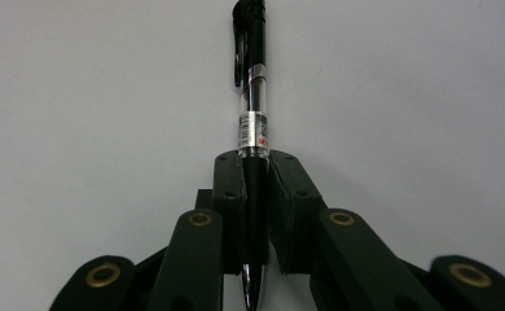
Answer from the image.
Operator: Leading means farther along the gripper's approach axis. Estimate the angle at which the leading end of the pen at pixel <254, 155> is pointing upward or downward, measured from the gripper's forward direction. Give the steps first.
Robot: Ends: upper <248, 0>; lower <259, 310>
Axis, lower to upper (right, down, forward): [-0.03, -0.95, 0.32]
Fingers: [-0.08, -0.31, 0.95]
Result: Up by 53 degrees.
